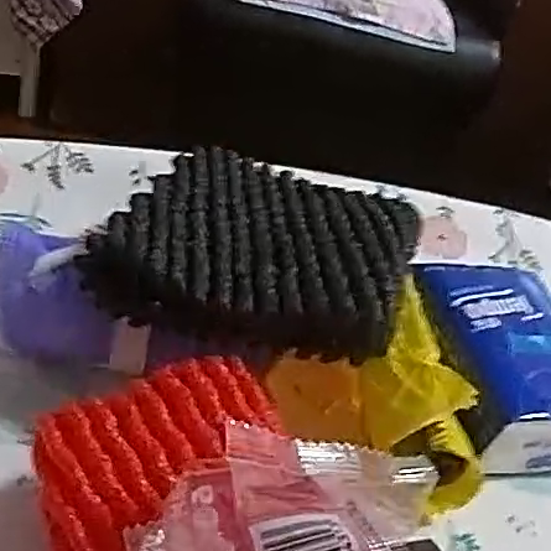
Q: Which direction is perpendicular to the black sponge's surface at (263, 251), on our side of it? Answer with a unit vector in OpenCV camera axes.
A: x=0.24, y=-0.81, z=-0.53
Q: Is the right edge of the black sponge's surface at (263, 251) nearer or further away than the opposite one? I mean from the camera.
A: further away
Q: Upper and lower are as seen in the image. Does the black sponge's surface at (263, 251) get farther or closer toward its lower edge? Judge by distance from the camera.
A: closer
